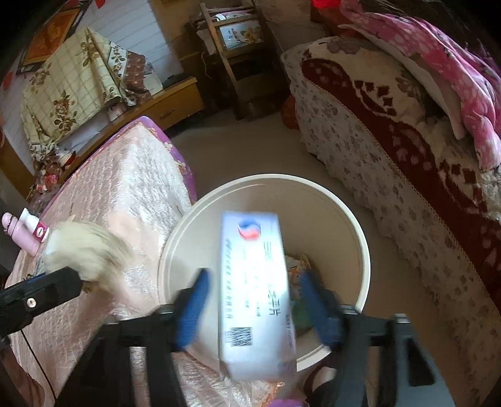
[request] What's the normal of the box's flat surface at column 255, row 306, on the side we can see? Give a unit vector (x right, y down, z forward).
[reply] x=0.00, y=-0.64, z=-0.76
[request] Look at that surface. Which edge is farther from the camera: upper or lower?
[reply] Upper.
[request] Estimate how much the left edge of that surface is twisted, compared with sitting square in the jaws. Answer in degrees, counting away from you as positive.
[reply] 0
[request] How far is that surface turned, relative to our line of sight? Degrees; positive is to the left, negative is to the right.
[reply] -1
